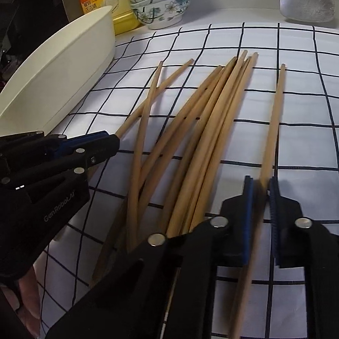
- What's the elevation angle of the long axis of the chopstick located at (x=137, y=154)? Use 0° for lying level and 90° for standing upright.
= 2 degrees
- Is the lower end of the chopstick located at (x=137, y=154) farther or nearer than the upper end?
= nearer
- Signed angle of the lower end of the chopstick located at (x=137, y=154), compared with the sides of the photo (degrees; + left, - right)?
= 9
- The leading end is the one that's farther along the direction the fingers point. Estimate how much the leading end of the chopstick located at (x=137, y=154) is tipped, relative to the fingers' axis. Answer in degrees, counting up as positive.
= 38
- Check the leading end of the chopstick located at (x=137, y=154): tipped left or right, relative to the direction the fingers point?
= left
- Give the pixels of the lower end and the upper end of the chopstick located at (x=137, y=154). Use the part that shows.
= (x=132, y=250) and (x=161, y=60)
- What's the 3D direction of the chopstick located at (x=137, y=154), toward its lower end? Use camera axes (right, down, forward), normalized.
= x=-0.04, y=0.86, z=-0.51
